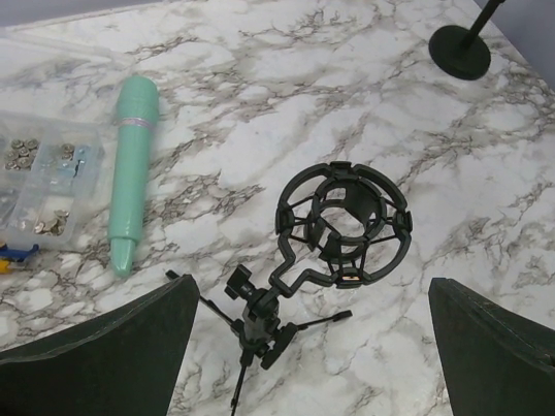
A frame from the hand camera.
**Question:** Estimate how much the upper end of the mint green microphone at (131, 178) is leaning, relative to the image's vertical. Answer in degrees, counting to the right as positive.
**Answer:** 6

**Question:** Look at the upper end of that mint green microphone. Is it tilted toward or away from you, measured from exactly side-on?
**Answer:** Away.

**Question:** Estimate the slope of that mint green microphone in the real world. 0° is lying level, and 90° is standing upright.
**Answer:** 4 degrees.

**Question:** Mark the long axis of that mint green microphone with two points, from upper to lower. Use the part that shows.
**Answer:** (141, 76) and (121, 277)

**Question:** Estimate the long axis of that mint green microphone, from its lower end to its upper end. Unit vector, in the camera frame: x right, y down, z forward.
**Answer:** [-0.02, -0.92, 0.39]

